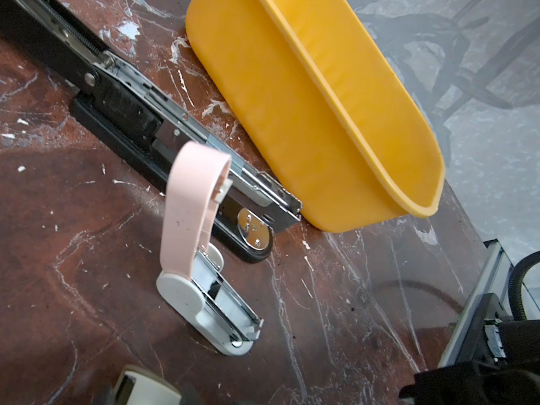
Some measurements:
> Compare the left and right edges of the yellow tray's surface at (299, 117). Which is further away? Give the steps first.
Normal (right, down, forward): [-0.52, 0.46, -0.72]
Result: left
